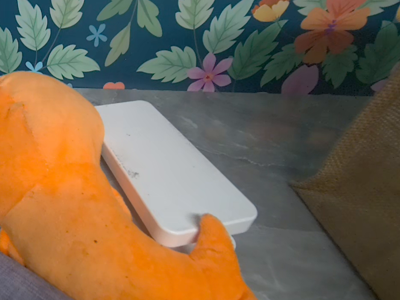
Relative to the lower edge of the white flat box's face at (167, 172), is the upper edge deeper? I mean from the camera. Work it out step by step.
Normal (right, down, forward): x=0.31, y=-0.79, z=-0.54
Result: yes

